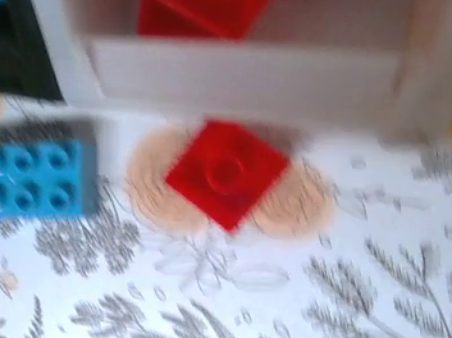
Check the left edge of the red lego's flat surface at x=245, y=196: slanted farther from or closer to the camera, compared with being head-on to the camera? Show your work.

Normal (right, down, forward): x=-0.18, y=-0.02, z=-0.98
Result: Farther from the camera.

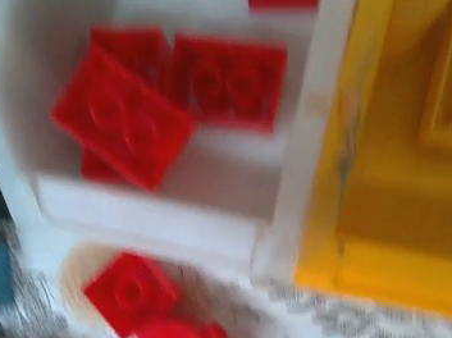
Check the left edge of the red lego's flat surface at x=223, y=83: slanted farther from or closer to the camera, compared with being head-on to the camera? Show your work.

Normal (right, down, forward): x=-0.14, y=-0.03, z=-0.99
Result: Farther from the camera.

